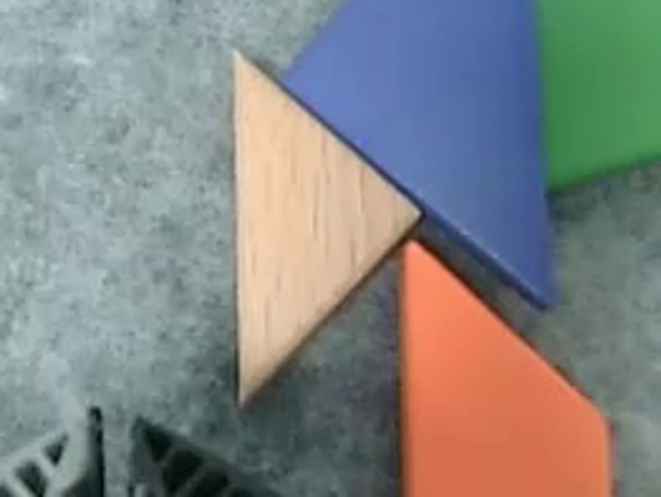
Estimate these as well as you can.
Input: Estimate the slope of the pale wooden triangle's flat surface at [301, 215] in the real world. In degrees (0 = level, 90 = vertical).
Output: 3 deg
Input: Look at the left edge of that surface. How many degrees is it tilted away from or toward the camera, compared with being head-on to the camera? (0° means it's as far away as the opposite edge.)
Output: Toward by 6 deg
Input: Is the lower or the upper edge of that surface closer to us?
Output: Lower
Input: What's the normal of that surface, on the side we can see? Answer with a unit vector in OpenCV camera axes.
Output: [0.13, -0.18, -0.97]
